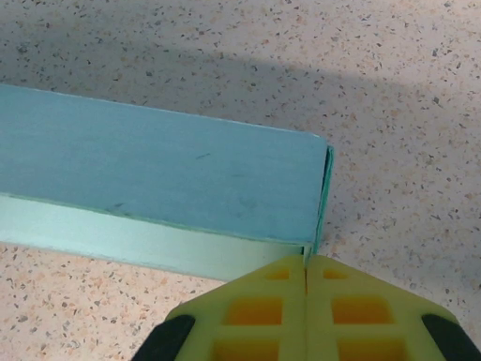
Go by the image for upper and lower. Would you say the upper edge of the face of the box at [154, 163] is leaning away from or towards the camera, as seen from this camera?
Away from the camera

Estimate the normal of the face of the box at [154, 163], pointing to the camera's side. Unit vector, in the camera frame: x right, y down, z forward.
[-0.02, -0.64, -0.77]

